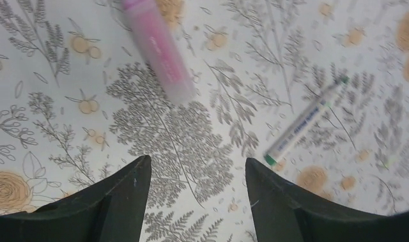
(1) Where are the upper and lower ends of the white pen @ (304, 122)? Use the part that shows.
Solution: (346, 76) and (267, 162)
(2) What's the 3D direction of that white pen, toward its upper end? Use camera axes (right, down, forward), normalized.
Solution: x=0.67, y=-0.74, z=0.01
